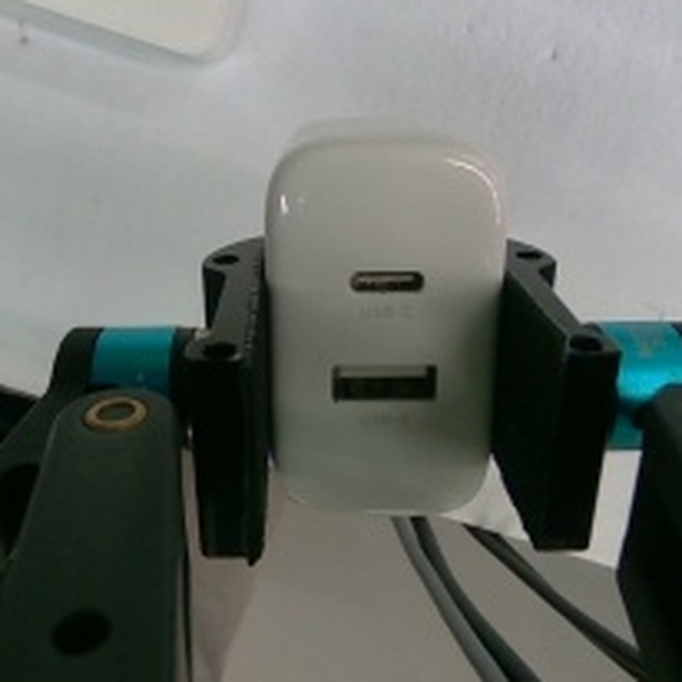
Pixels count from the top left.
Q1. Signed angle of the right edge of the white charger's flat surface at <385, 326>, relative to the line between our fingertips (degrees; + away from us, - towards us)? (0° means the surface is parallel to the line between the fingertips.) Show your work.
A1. Normal (right, down, forward): [0.04, 0.31, -0.95]
Line between the fingertips: [1.00, 0.00, 0.06]
Result: -1

